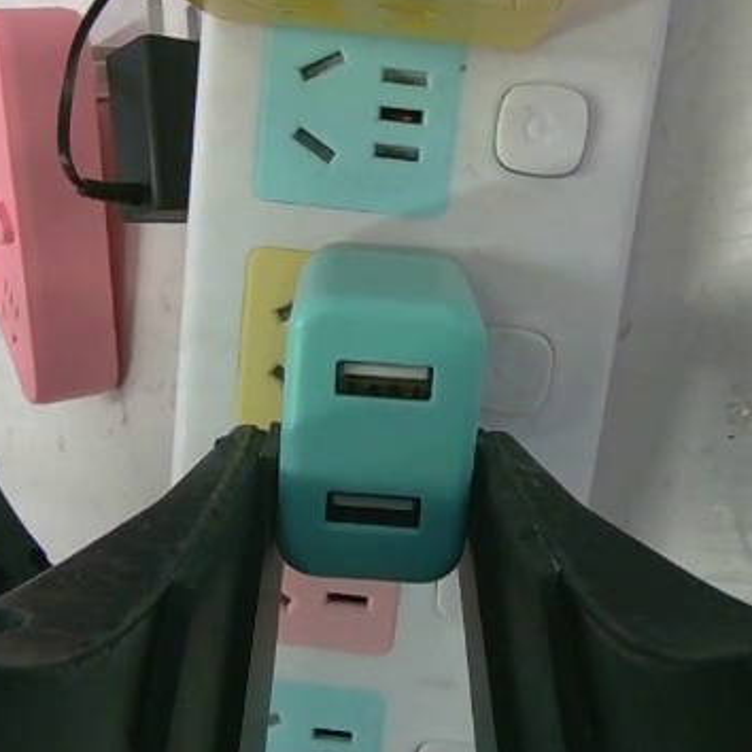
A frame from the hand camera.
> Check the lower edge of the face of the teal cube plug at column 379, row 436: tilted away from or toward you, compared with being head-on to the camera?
Away.
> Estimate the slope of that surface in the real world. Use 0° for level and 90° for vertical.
46 degrees.
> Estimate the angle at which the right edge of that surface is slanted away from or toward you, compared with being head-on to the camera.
Toward by 2 degrees.
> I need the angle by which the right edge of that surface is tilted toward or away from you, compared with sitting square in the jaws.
Toward by 1 degree.
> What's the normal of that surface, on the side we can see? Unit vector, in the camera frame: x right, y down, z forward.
(-0.03, 0.23, -0.97)
